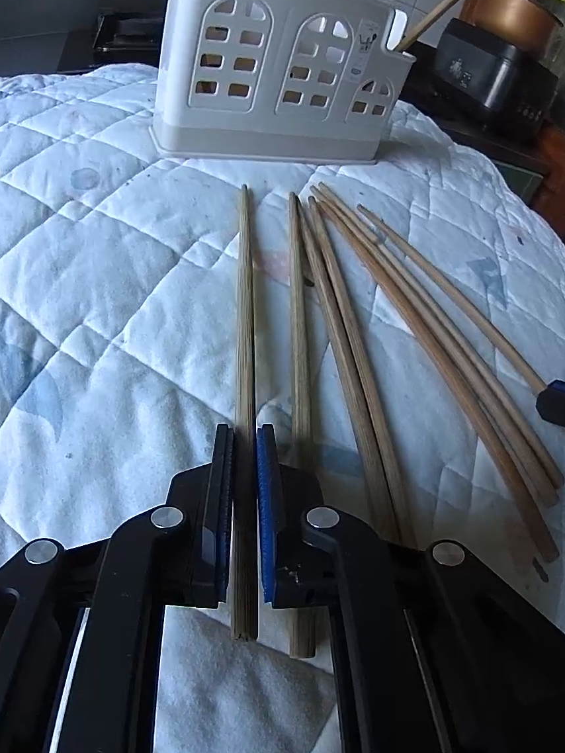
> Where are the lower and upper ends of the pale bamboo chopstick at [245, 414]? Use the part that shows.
[245, 640] and [245, 186]
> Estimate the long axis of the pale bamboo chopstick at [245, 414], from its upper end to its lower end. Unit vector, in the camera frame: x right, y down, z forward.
(0.06, 0.82, -0.57)
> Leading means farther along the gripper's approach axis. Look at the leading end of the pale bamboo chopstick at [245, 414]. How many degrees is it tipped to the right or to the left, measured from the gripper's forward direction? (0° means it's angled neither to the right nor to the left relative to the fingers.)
0 degrees
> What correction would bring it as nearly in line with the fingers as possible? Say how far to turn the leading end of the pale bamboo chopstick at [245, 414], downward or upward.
turn it 34 degrees down
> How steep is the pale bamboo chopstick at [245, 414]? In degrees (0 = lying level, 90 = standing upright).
1 degree
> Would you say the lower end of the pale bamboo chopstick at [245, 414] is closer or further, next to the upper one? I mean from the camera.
closer
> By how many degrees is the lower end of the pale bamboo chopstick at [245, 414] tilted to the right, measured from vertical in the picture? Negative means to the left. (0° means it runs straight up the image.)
0
